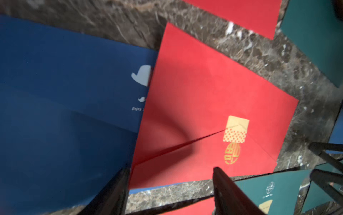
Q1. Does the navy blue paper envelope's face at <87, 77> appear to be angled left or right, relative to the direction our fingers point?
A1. right

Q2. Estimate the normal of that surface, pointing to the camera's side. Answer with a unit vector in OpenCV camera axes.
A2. (0.38, 0.22, -0.90)

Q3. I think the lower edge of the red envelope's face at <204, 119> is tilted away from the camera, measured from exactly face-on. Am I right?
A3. yes

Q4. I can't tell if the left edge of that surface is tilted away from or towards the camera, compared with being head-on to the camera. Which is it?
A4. towards

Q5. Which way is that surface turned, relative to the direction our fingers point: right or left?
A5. right

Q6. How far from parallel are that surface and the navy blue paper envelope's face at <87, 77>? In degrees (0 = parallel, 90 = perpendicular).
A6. 2 degrees

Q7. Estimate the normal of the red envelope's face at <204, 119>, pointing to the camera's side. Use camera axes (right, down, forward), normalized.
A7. (0.40, 0.21, -0.89)

